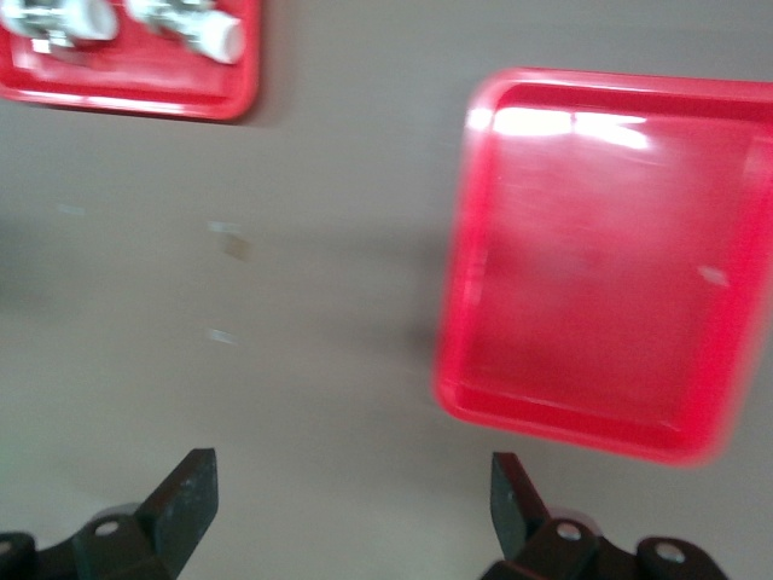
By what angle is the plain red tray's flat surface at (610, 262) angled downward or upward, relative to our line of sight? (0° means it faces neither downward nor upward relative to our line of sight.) 11 degrees downward
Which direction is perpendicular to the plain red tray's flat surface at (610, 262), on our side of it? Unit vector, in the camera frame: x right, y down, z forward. (-0.24, 0.24, -0.94)
